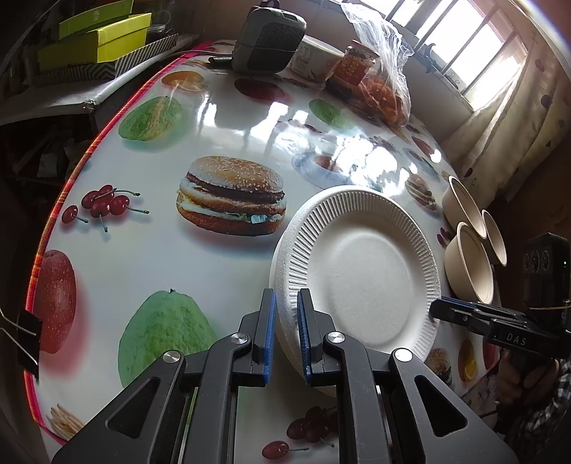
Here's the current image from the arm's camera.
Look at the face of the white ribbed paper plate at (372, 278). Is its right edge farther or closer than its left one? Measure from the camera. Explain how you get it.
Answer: Normal (right, down, forward): [0.33, -0.38, -0.86]
Result: Farther
